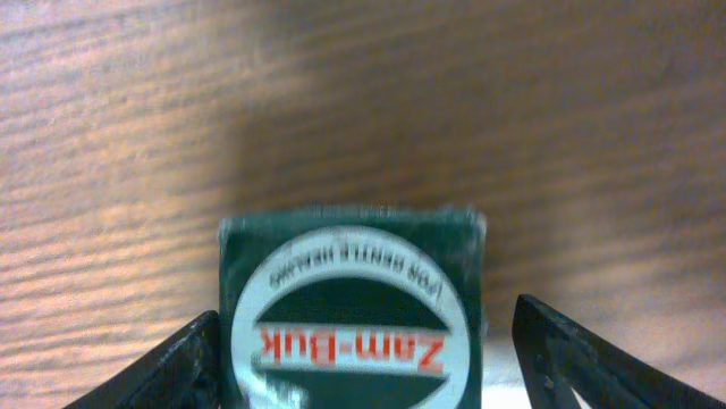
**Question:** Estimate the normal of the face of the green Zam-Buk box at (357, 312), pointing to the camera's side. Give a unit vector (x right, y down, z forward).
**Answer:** [-0.08, -0.01, -1.00]

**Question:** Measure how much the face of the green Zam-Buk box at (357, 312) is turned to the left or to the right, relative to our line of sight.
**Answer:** left by 6 degrees

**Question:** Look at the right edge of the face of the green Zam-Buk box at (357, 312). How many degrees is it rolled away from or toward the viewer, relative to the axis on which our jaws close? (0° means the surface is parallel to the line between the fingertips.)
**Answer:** toward by 5 degrees

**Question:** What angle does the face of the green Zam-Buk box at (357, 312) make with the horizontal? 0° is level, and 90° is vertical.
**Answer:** 1 degree

